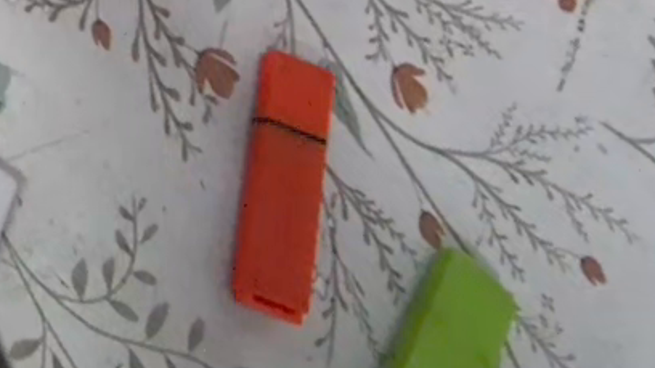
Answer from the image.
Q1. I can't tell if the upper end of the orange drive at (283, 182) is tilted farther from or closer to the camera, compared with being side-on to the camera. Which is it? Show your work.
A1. Ends: upper (300, 55); lower (266, 317)
Axis, lower to upper (right, down, forward): x=0.18, y=-0.97, z=0.18
Result: Farther.

